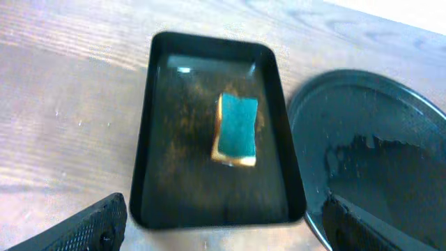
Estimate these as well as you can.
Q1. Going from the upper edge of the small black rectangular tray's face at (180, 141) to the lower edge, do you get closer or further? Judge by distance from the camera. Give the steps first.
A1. Normal (right, down, forward): (0.20, -0.48, -0.85)
Result: Closer.

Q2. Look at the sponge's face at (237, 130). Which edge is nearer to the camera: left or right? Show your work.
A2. Normal (right, down, forward): (0.21, -0.47, -0.86)
Result: The left edge.

